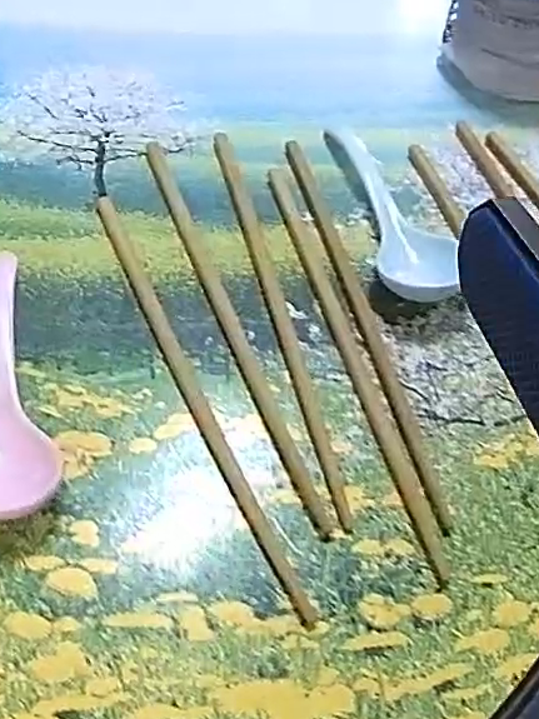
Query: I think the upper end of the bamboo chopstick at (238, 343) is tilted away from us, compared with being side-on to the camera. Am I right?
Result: Yep.
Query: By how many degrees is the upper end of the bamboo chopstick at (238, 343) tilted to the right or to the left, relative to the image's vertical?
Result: 25 degrees left.
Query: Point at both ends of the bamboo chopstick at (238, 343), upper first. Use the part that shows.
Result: (149, 143) and (328, 538)
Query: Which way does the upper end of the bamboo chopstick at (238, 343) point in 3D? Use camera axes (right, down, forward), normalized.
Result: x=-0.38, y=-0.81, z=0.44
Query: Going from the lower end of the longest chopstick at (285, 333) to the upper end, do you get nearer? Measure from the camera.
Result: Nope.
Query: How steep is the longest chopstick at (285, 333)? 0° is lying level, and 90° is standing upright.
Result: 0 degrees.
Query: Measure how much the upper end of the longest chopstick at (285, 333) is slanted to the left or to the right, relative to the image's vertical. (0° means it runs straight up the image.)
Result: 18 degrees left.
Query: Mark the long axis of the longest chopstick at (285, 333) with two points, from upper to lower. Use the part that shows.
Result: (218, 133) and (350, 530)
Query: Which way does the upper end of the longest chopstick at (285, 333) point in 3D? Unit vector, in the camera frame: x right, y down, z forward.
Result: x=-0.26, y=-0.84, z=0.48
